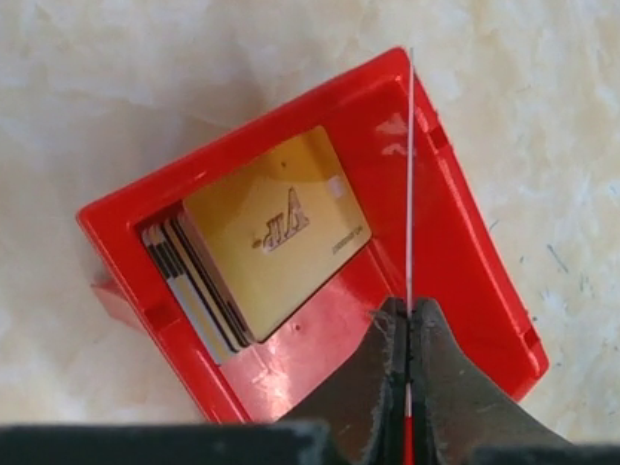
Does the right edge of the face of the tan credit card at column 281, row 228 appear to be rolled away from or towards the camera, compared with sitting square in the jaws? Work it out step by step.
Normal (right, down, forward): (0.71, -0.20, -0.67)
Line between the fingertips: (0.99, 0.00, -0.15)
Result: away

